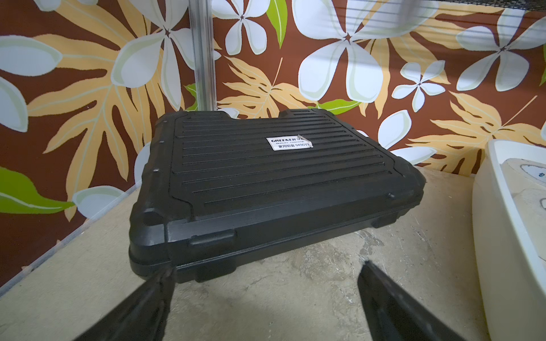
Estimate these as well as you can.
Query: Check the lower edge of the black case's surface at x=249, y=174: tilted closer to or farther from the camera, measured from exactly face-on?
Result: closer
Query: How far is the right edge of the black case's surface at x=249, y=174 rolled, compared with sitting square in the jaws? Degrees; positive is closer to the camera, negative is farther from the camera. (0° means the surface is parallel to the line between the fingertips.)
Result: -6
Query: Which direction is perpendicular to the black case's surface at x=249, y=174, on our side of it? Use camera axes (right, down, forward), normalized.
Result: x=0.11, y=-0.81, z=-0.58
